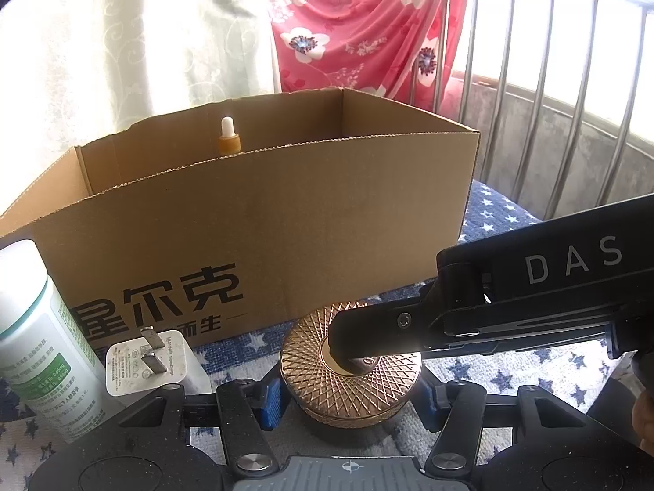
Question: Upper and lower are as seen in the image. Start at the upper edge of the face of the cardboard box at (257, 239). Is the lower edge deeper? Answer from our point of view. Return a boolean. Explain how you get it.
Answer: Normal (right, down, forward): (0.37, 0.54, -0.76)
Result: true

